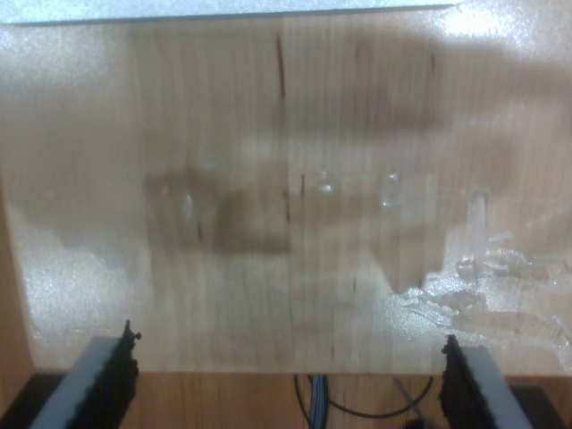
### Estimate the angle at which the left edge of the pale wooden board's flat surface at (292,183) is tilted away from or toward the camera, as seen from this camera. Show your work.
Normal (right, down, forward): (-0.06, 0.29, -0.96)
Result: 3 deg away

